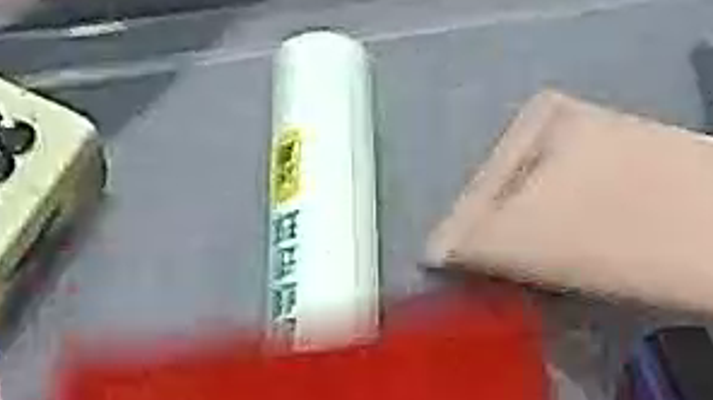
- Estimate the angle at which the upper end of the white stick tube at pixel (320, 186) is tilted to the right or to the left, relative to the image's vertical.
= 1 deg to the left
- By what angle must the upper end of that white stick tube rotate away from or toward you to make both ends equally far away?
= turn it 30 deg toward me
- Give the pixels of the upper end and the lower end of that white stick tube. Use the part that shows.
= (317, 30) and (324, 343)
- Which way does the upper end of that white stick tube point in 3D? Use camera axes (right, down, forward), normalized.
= (-0.03, -0.87, 0.49)
